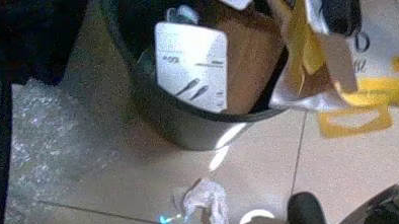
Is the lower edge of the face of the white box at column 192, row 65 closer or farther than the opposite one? closer
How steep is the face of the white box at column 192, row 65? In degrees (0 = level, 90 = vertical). 6°
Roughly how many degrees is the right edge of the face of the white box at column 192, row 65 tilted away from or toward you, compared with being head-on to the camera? away from me by 15°
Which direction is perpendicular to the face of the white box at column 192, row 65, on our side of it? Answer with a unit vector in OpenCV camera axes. [0.25, -0.14, -0.96]
